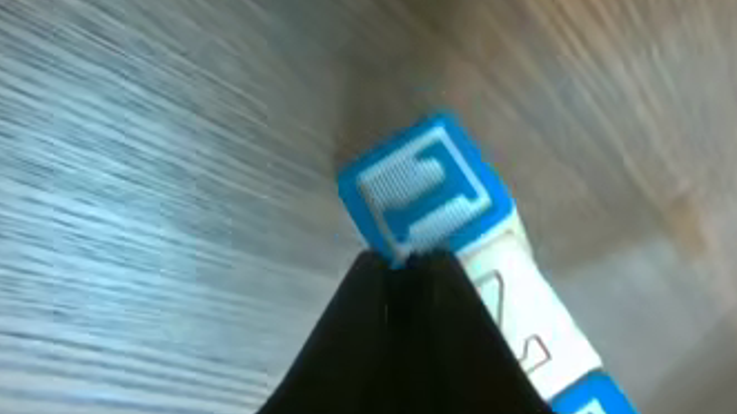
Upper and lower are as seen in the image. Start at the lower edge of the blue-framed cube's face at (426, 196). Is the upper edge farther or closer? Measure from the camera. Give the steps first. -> Normal (right, down, forward): (-0.31, -0.38, -0.87)
Result: farther
